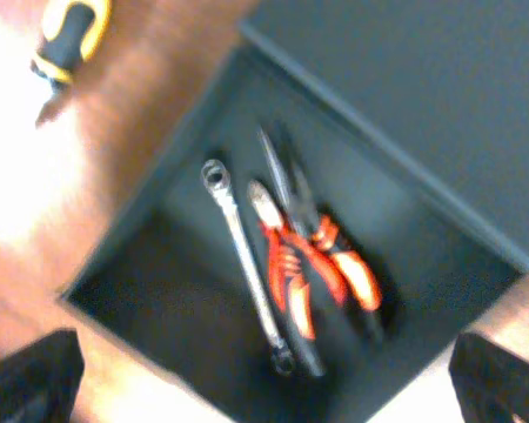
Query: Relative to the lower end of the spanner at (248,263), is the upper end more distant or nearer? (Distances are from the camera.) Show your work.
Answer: Ends: upper (211,159); lower (287,374)
Axis, lower to upper (right, down, forward): [-0.31, -0.93, -0.19]
Result: Nearer.
